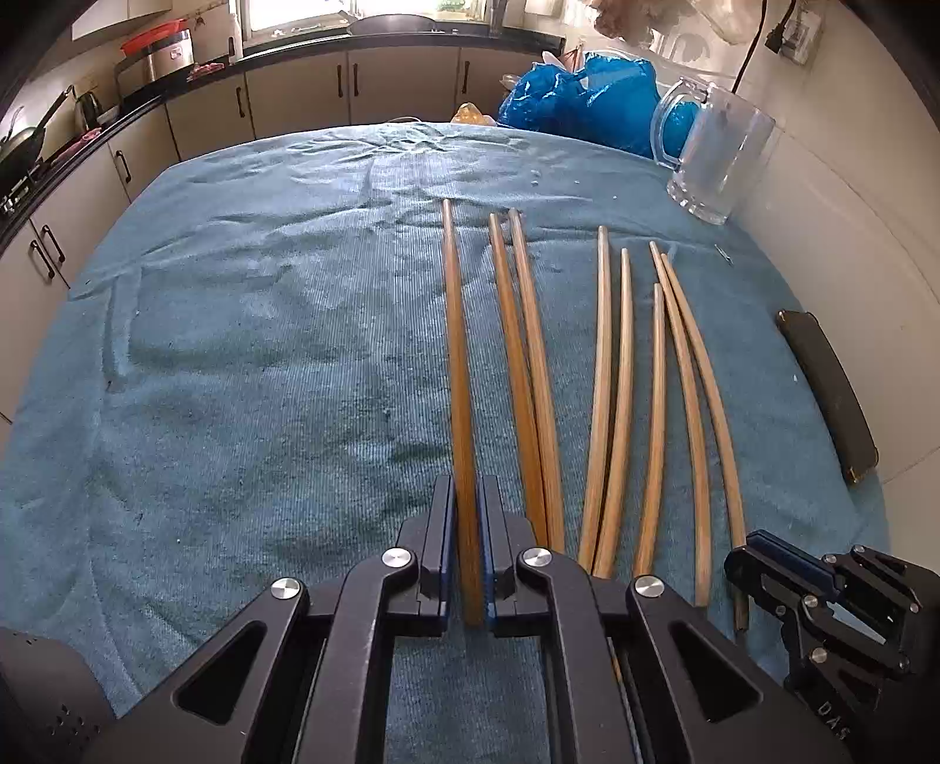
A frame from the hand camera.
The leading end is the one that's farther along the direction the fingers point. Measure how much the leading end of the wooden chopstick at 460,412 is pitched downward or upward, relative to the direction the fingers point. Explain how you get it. Ends: upper 449,199; lower 474,625
Axis, lower to upper (right, down, forward): (-0.06, -0.84, 0.54)
Fingers: (-0.02, -0.23, 0.97)
Result: 44 degrees up.
